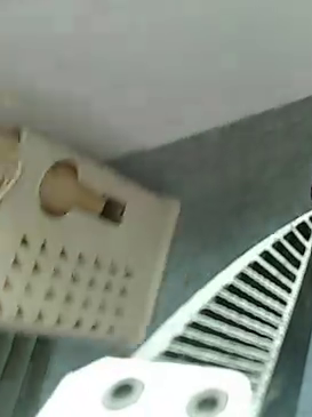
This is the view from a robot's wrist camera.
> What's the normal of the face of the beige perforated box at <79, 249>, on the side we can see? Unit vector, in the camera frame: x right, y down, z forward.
[0.62, -0.03, -0.79]
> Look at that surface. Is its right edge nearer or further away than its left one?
further away
